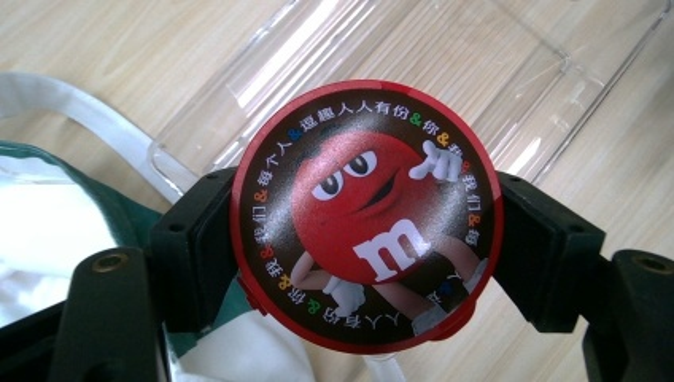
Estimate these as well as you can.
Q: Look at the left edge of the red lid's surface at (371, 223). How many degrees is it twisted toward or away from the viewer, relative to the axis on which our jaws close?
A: 0 degrees
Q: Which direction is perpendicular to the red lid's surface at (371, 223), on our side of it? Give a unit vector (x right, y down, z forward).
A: [0.00, -0.03, -1.00]
